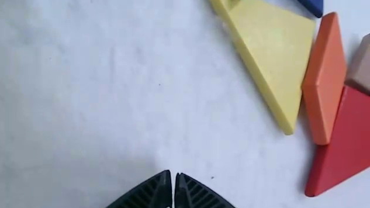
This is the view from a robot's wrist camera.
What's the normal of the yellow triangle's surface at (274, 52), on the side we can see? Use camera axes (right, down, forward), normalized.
(0.23, -0.23, -0.94)

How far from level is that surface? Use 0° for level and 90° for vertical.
3°

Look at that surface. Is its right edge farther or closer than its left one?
farther

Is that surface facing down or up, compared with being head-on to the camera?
up

